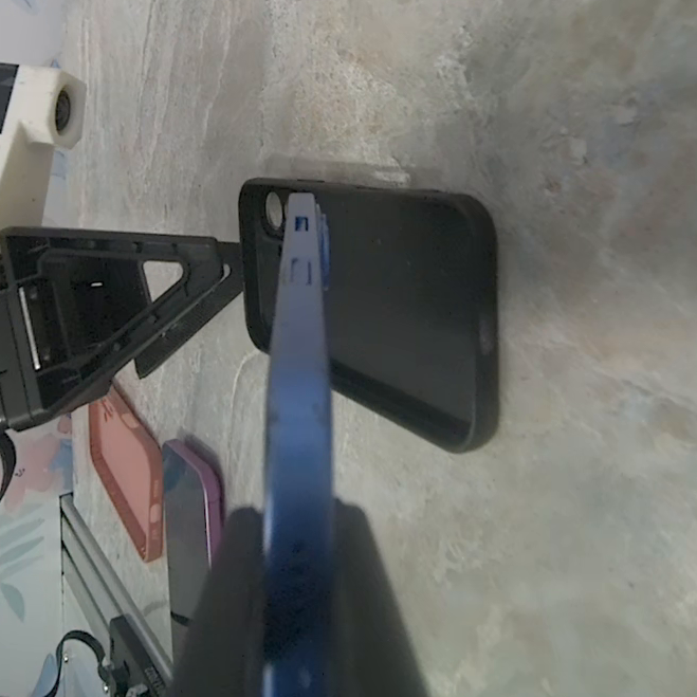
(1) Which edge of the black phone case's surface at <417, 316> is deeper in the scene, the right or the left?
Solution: Left.
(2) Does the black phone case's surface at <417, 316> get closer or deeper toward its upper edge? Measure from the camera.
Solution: Closer.
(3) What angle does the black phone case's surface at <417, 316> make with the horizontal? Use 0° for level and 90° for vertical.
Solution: 1°.
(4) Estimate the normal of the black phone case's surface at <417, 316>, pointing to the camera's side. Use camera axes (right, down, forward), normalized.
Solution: x=-0.83, y=0.17, z=-0.54
